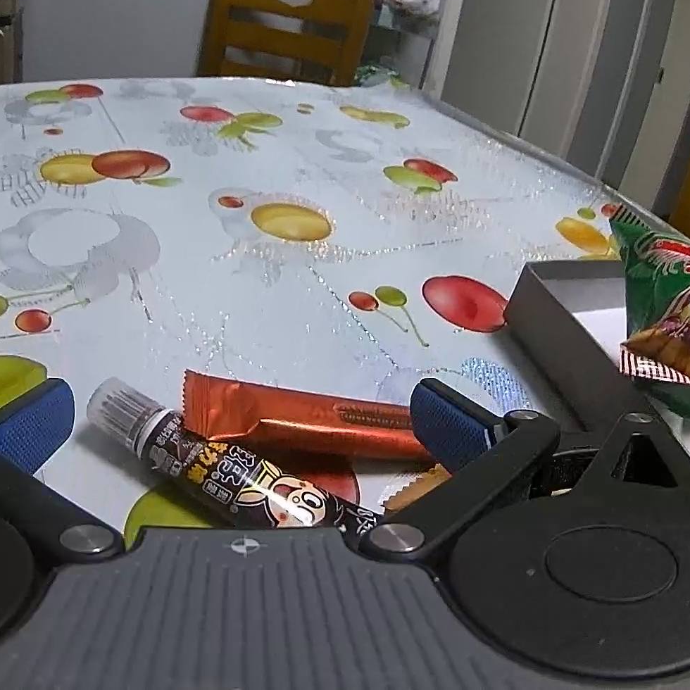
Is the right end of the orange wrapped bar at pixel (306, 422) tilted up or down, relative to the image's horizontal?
Down.
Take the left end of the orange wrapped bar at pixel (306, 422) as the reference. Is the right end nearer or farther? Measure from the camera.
Farther.
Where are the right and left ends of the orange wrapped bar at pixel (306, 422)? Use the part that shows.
(433, 438) and (179, 400)
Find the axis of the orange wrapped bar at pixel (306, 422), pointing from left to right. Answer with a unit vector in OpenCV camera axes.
(0.92, 0.18, 0.35)
